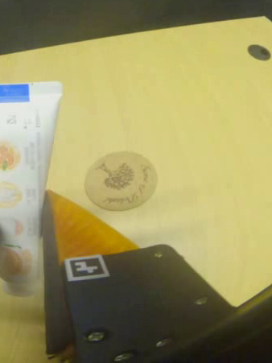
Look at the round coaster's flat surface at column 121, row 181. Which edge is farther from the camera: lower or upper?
The upper edge
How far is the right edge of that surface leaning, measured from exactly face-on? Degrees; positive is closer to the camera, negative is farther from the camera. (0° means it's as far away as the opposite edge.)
-4
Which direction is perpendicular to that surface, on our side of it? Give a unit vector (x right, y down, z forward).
[0.11, -0.39, -0.91]
